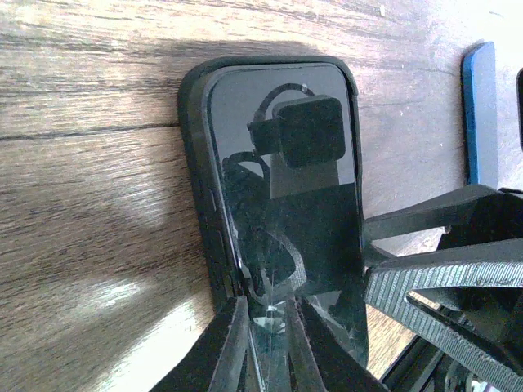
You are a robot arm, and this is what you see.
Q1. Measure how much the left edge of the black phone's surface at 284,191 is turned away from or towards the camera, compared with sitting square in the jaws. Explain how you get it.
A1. Normal (right, down, forward): x=0.63, y=0.08, z=-0.77
Line between the fingertips: x=1.00, y=-0.01, z=-0.02
Result: Towards by 40 degrees

